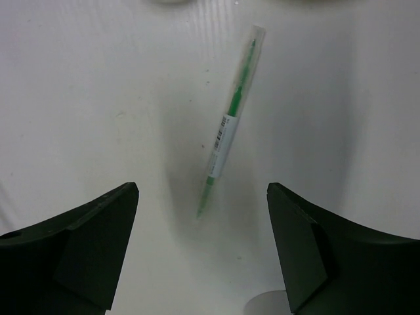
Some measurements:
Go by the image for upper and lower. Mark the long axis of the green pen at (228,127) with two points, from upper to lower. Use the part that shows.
(260,27) and (198,218)
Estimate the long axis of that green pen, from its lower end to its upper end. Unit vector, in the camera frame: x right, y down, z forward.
x=0.26, y=-0.85, z=-0.46
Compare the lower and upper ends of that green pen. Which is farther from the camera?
lower
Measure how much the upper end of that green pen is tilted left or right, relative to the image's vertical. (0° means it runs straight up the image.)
right by 18°
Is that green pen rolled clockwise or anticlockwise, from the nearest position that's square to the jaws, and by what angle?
clockwise by 17°
